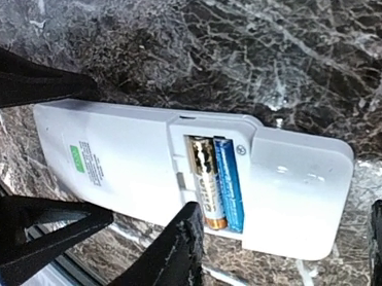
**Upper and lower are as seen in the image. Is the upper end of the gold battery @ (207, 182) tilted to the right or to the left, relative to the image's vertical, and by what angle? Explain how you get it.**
Ends: upper (199, 135); lower (216, 229)
Result: 10 degrees left

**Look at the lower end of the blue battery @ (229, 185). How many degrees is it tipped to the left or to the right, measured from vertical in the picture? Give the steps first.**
Ends: lower (238, 232); upper (222, 137)
Result: 9 degrees right

